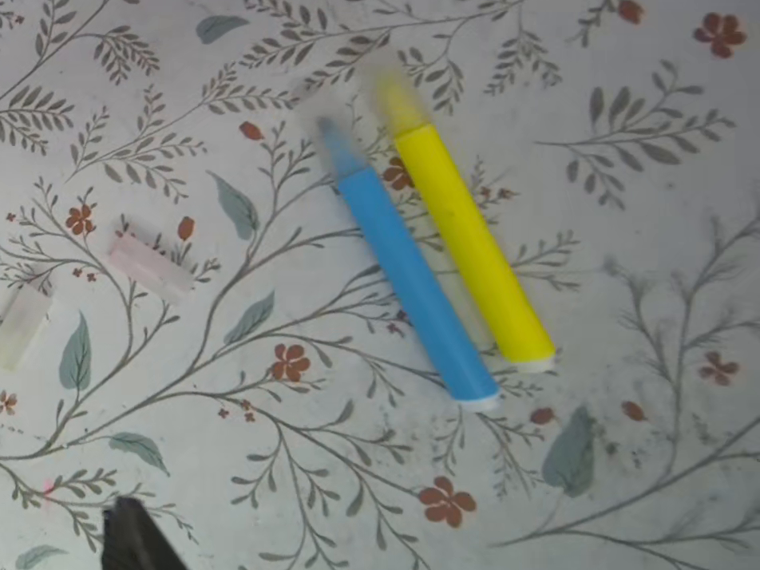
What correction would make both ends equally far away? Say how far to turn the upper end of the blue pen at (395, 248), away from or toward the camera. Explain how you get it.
Ends: upper (321, 116); lower (481, 403)
Axis, lower to upper (right, down, forward): x=-0.41, y=-0.90, z=-0.14
Result: Turn it 6 degrees away from the camera
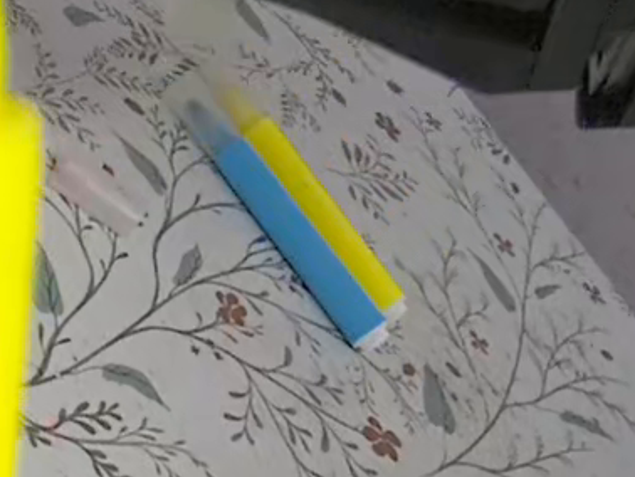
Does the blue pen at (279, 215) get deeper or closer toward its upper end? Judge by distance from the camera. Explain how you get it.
Ends: upper (183, 90); lower (377, 344)
Axis, lower to upper (right, down, forward): x=-0.61, y=-0.78, z=0.15
Result: Deeper
